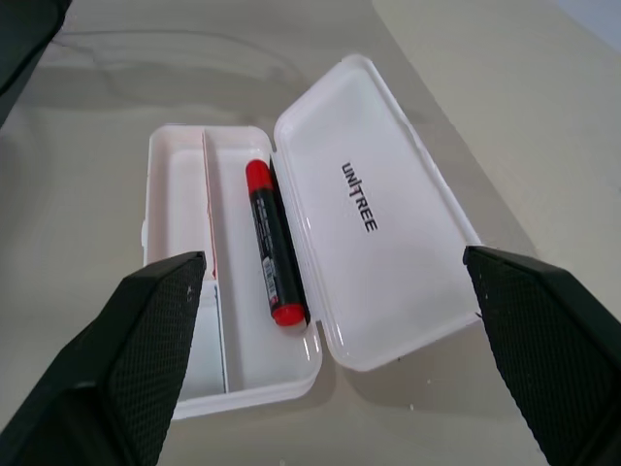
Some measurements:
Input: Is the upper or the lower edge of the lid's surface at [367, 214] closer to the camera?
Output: lower
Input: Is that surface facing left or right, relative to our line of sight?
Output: left
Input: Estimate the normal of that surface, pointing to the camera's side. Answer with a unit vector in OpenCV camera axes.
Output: [-0.65, -0.29, -0.70]
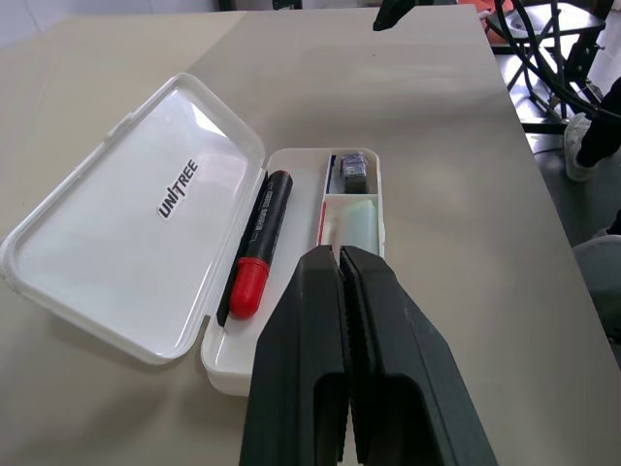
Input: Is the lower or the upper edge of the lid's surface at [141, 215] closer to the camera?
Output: lower
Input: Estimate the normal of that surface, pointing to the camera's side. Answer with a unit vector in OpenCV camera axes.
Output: [0.72, -0.43, -0.54]
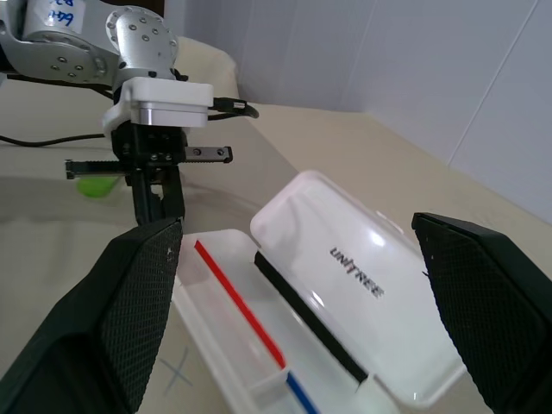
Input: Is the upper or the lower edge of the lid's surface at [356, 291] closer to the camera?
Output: lower
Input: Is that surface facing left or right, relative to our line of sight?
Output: left
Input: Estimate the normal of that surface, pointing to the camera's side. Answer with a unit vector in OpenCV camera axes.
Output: [-0.48, -0.42, -0.77]
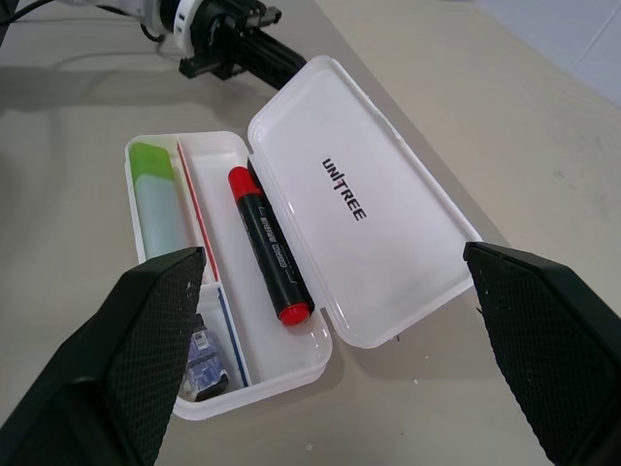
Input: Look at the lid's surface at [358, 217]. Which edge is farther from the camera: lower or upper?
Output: upper
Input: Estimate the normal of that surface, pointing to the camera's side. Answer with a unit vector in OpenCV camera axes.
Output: [-0.58, -0.24, -0.78]
